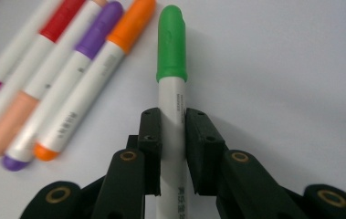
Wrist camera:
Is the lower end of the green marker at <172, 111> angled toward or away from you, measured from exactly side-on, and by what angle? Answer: 16 degrees toward
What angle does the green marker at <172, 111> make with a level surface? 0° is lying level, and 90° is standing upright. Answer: 0 degrees
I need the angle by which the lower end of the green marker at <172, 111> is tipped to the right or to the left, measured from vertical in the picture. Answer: 1 degree right
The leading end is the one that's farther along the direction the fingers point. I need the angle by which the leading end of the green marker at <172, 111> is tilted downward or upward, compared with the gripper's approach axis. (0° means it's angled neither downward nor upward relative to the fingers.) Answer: 59 degrees up
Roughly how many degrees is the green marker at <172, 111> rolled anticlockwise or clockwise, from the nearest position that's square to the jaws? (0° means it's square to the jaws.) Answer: 0 degrees
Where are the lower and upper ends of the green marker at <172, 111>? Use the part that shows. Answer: <174, 218> and <171, 5>
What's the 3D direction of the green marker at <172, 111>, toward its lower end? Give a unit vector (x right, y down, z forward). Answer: [0.02, 0.98, -0.22]
